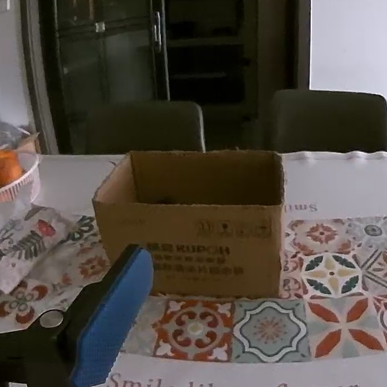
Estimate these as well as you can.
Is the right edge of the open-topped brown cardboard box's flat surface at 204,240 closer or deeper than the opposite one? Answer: Closer.
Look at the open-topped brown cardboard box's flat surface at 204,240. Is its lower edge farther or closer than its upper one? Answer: Farther.
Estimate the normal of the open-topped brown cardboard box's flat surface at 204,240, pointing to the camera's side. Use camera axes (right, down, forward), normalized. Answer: x=-0.18, y=0.52, z=-0.84
